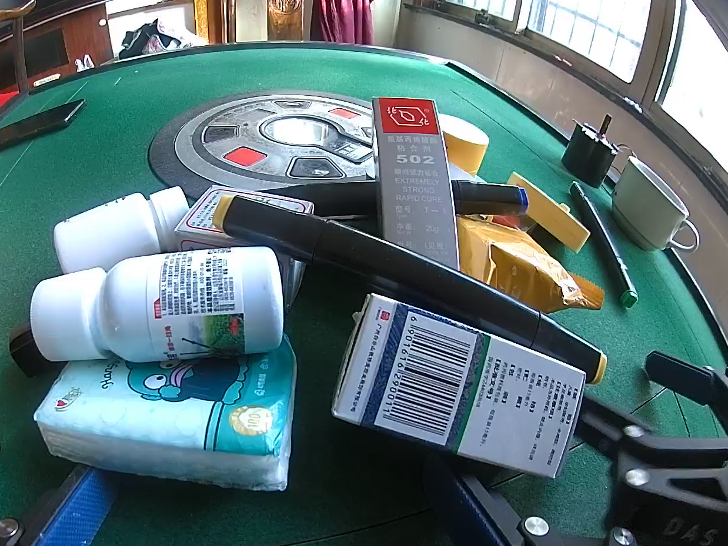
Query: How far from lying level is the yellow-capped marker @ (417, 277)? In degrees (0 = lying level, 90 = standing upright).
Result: 4 degrees
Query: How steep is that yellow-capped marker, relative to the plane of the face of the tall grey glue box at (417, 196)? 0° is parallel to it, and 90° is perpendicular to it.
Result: 8 degrees
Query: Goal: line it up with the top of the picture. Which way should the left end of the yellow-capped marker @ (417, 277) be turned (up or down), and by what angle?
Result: turn it down by 23 degrees
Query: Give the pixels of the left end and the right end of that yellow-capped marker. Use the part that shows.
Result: (217, 209) and (604, 370)
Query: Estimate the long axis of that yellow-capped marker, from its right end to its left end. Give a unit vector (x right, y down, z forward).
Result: [-0.94, -0.34, -0.02]
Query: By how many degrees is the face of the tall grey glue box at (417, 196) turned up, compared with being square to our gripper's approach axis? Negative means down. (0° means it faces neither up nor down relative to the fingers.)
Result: 21
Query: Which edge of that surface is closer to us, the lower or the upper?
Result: lower
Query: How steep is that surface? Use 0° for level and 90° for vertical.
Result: 30 degrees
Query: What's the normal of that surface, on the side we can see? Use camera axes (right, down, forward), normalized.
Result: [-0.02, -0.29, -0.96]
